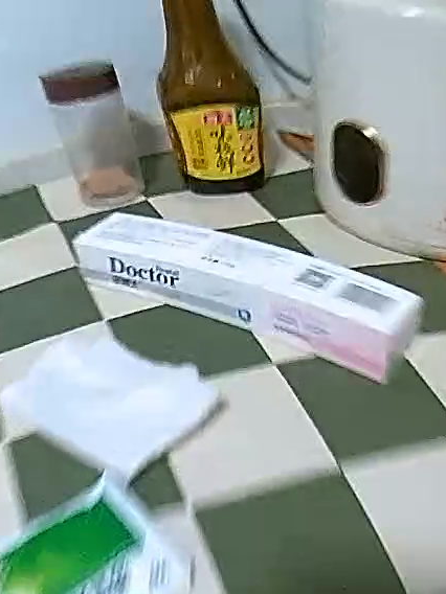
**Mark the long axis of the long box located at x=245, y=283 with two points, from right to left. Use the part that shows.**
x=409, y=351 and x=74, y=237

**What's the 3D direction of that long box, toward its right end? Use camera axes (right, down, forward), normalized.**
(0.84, 0.29, -0.47)

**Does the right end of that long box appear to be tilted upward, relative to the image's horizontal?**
Nope.

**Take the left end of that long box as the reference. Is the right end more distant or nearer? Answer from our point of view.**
Nearer.

